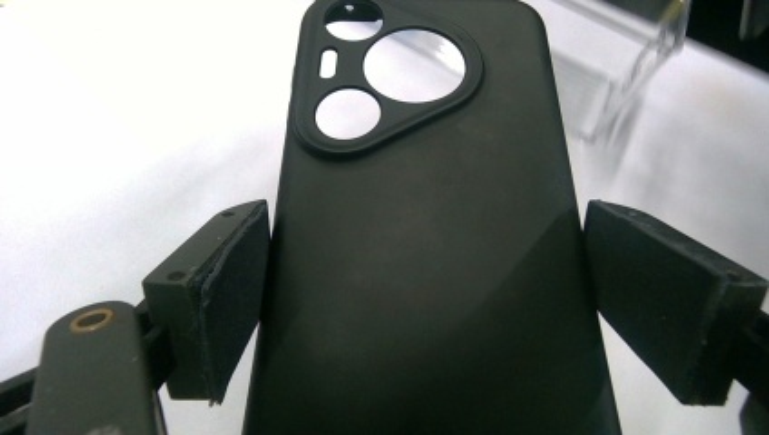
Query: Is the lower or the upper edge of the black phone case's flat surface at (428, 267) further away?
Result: upper
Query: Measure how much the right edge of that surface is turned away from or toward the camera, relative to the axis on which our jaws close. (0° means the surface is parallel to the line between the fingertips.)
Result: 1 deg toward
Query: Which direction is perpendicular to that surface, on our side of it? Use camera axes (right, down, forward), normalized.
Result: [-0.02, -0.39, -0.92]
